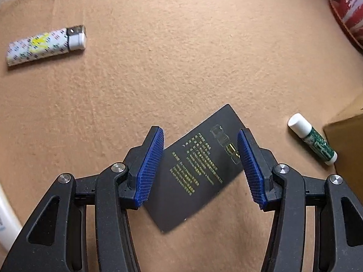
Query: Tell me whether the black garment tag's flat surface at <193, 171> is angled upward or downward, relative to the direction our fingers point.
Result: up
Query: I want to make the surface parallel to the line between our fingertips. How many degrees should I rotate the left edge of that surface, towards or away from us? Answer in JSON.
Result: {"turn": "away", "degrees": 15}
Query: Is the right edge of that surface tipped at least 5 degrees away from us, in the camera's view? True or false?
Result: true
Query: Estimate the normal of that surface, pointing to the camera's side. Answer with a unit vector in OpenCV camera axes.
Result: [0.18, -0.10, -0.98]
